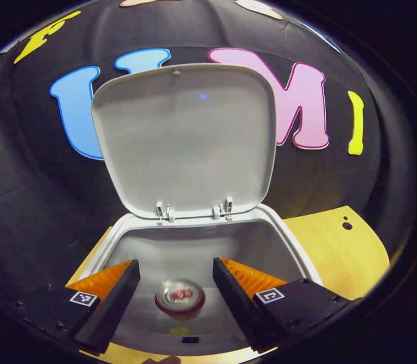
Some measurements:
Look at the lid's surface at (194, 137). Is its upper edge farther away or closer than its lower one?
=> closer
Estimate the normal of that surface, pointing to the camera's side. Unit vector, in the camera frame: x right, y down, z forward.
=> [0.15, 0.52, -0.84]
